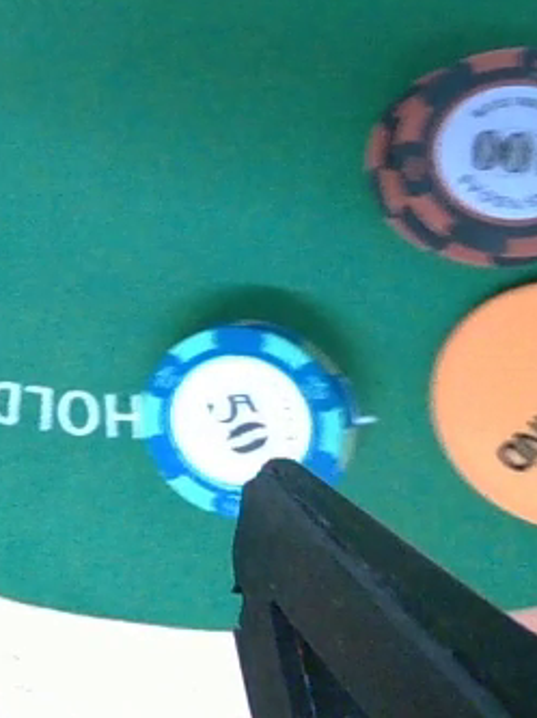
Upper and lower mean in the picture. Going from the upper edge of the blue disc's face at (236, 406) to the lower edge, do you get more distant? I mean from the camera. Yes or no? Yes.
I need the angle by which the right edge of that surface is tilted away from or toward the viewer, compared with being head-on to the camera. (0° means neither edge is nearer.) Toward by 5 degrees.
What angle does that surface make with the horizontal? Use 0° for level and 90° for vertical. 0 degrees.
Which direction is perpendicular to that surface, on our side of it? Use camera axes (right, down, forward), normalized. x=-0.04, y=0.17, z=-0.99
